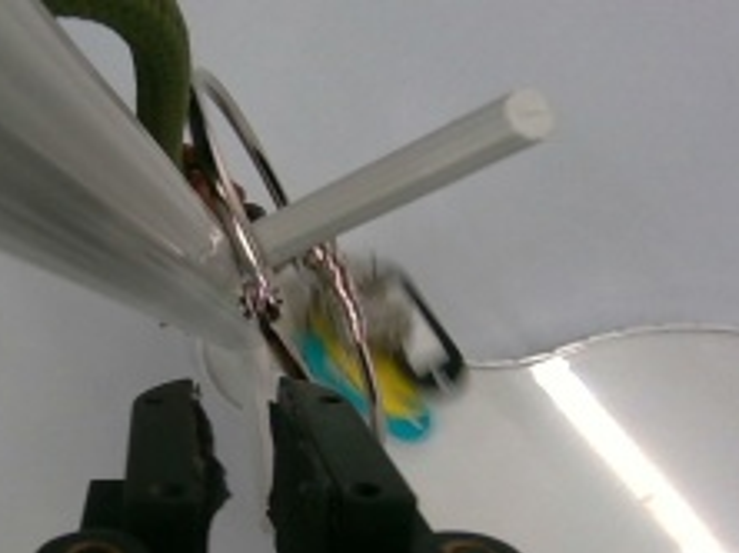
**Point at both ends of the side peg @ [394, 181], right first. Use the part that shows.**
[551, 107] and [259, 245]

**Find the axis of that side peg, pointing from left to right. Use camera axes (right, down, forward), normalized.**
(0.81, -0.29, -0.51)

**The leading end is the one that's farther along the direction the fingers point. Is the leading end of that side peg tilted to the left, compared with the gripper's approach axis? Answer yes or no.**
yes

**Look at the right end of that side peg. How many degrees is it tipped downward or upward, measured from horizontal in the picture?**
25 degrees up

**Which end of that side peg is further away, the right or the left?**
left

